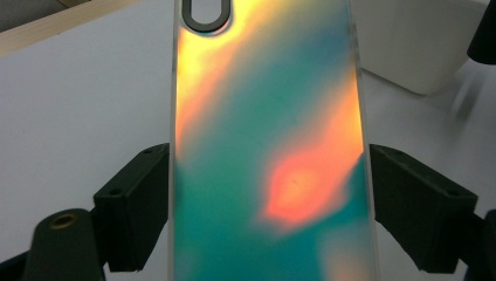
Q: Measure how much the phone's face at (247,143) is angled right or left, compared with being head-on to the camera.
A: 2 degrees right
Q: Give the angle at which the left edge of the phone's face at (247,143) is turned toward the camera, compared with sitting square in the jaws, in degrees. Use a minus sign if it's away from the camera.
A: 2
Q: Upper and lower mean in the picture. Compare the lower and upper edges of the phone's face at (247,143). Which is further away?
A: The upper edge
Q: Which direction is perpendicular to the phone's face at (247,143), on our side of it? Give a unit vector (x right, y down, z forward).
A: (0.04, -0.18, -0.98)
